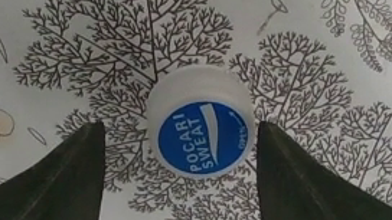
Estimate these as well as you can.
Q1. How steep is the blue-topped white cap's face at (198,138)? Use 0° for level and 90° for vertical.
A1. 2 deg

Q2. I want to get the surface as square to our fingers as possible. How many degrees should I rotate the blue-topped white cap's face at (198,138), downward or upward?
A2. turn it down by 23 deg

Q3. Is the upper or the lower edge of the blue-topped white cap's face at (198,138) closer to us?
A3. upper

